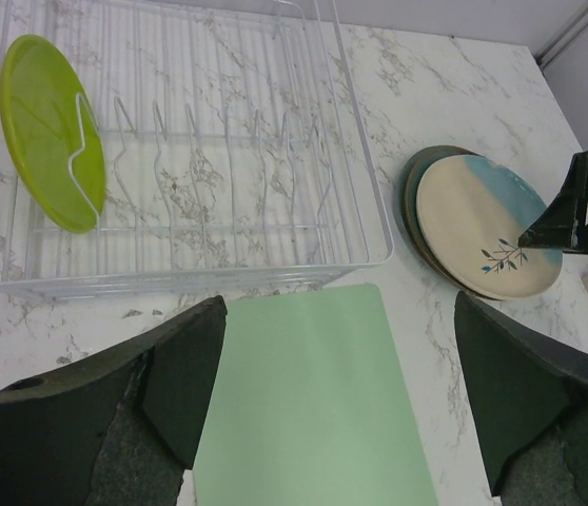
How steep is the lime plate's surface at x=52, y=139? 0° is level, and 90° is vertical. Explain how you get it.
Normal (right, down, forward): [0.99, -0.13, 0.01]
Up: [0.26, -0.38, -0.89]
Result: 73 degrees
